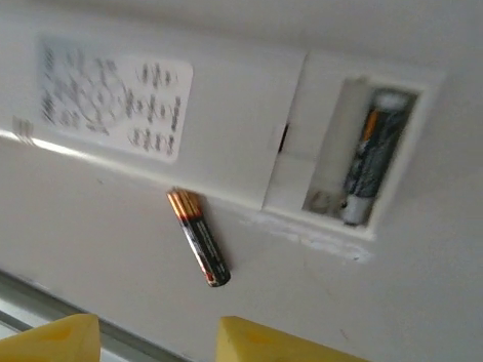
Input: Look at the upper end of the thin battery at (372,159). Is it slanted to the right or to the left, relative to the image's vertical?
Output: right
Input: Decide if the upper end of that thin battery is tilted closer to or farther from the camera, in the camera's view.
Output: closer
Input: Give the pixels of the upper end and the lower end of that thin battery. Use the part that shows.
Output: (397,89) and (349,224)
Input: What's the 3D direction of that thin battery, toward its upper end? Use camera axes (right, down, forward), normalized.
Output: x=0.21, y=-0.93, z=-0.32
